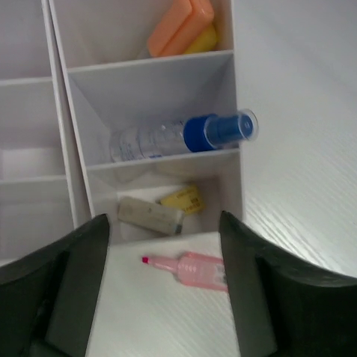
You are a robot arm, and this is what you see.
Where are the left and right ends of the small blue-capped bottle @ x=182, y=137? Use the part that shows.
x=109, y=148 and x=257, y=125

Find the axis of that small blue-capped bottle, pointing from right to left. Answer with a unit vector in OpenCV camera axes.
(-0.71, 0.01, 0.70)

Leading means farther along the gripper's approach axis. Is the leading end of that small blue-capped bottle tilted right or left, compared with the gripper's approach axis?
Left.

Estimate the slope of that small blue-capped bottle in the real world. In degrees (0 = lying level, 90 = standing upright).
45°.

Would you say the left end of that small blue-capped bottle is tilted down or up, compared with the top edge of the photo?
Down.

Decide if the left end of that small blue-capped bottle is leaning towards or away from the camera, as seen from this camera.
Away.

